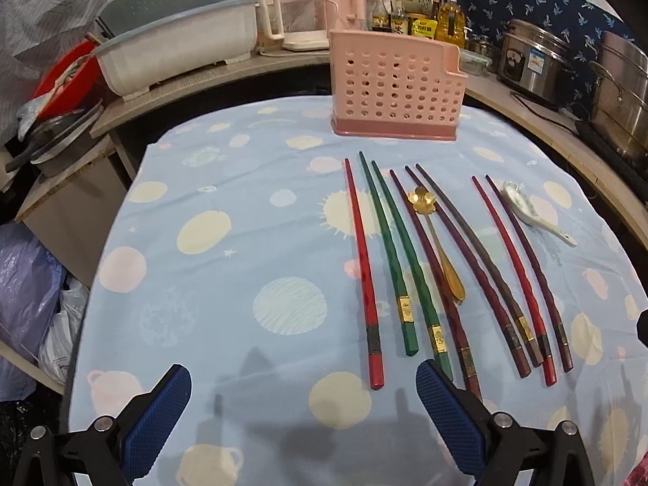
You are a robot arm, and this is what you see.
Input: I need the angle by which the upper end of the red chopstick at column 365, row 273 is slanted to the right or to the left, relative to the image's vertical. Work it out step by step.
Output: Ends: upper column 346, row 158; lower column 377, row 389
Result: To the left by 8°
